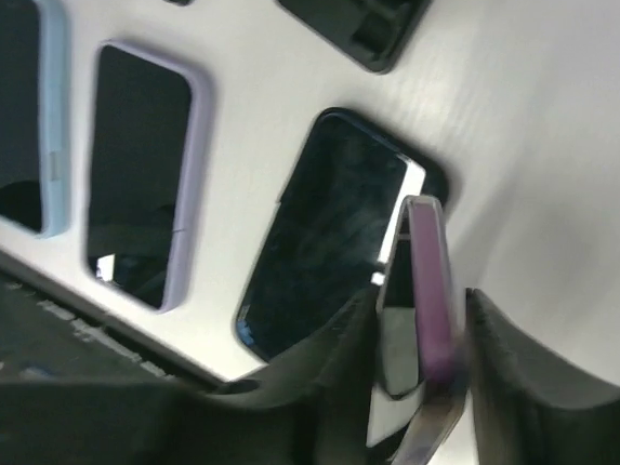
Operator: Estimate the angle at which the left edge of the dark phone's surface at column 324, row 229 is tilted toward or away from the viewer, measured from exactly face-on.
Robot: 32° away from the viewer
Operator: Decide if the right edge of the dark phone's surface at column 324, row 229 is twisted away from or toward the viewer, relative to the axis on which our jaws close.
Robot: toward the viewer
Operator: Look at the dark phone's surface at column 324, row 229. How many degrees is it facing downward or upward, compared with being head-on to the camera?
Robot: 13° downward
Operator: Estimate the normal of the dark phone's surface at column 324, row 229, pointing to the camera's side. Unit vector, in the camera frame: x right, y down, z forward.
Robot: [-0.55, 0.20, -0.81]
